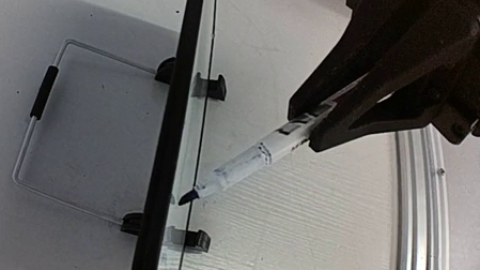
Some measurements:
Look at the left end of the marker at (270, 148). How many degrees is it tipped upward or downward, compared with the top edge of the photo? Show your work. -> Ends: left (180, 206); right (357, 85)
Result: down by 34 deg
